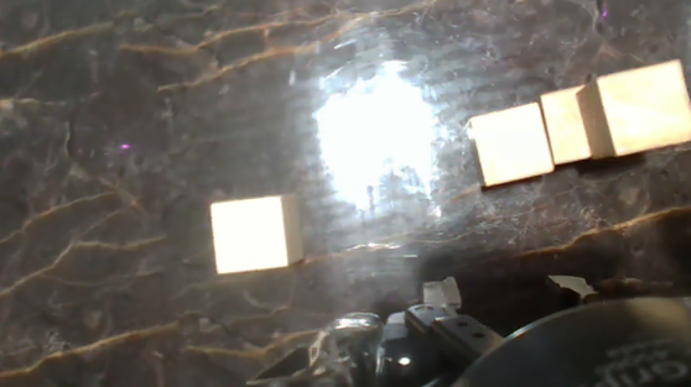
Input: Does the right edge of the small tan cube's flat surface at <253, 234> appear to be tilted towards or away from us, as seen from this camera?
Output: towards us
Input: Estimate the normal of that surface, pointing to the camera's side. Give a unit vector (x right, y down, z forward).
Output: x=-0.14, y=-0.01, z=-0.99
